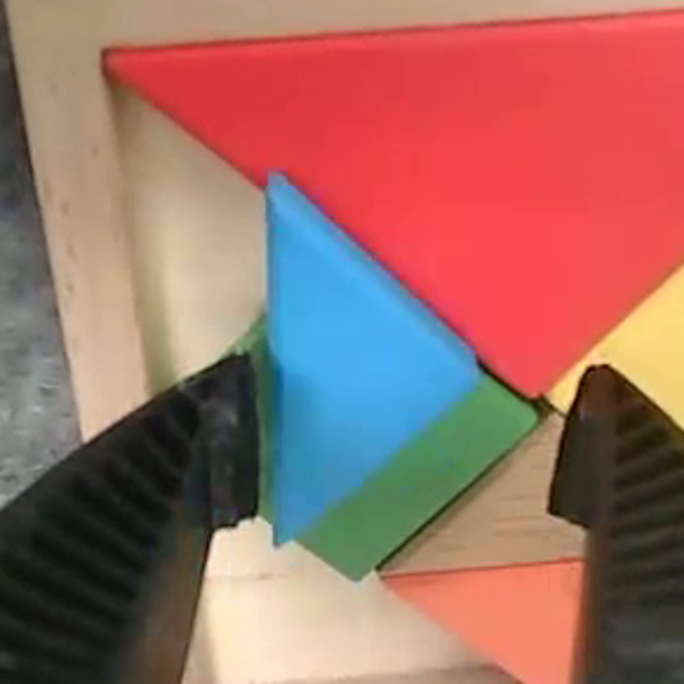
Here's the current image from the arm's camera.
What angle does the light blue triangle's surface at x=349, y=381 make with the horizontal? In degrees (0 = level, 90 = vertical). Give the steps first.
Normal (right, down, forward): [0.00, 0.44, -0.90]
Up: [0.06, 0.48, -0.87]
Result: 5°
